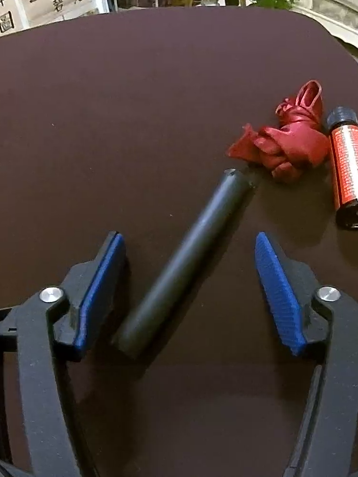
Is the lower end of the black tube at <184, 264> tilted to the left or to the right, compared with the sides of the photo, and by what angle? 34° left
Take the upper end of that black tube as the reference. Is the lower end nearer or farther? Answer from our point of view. nearer
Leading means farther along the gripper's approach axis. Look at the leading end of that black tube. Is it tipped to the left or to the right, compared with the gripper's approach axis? right
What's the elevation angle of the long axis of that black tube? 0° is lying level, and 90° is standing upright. 1°
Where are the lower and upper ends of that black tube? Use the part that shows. <122, 352> and <242, 172>
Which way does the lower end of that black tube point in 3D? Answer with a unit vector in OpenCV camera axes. [-0.53, 0.77, -0.34]
